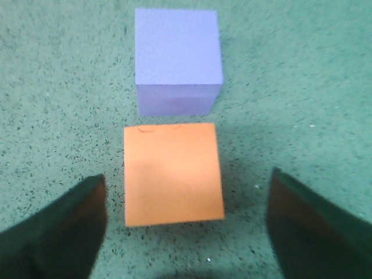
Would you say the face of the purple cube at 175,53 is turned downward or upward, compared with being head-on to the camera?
upward
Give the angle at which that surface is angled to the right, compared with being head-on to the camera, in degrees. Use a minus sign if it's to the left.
2
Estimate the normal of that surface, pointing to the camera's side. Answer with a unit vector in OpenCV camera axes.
(0.07, -0.26, -0.96)
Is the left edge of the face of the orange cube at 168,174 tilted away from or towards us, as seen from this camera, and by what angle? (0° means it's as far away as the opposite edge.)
1 degree towards us
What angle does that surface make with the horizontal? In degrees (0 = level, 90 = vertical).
1 degree
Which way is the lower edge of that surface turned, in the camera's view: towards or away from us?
towards us
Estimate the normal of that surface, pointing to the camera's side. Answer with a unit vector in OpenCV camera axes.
(0.08, -0.27, -0.96)
